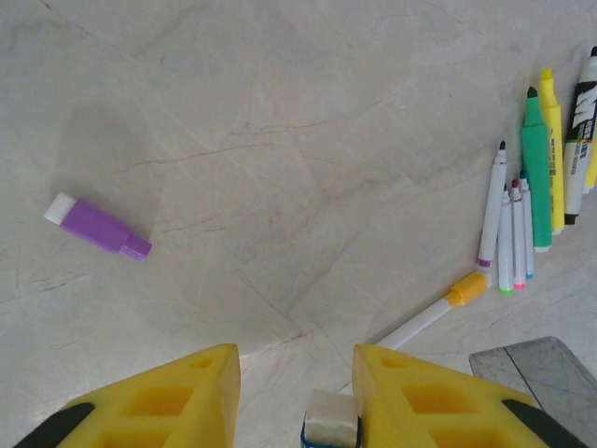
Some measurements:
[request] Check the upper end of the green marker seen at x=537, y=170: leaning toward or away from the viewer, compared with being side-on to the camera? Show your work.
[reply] Ends: upper x=529, y=87; lower x=544, y=251
Axis, lower to upper (right, down, forward): x=-0.27, y=-0.93, z=-0.27
Result: Toward the viewer.
